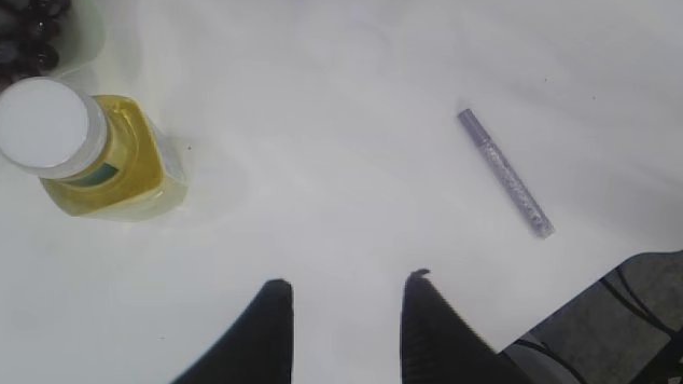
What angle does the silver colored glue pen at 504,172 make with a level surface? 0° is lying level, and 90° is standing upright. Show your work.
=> Ends: lower 548,236; upper 463,110
Axis, upper to lower (right, down, forward): x=0.56, y=0.83, z=0.04
Up: x=0.16, y=-0.08, z=-0.98
Result: 1°
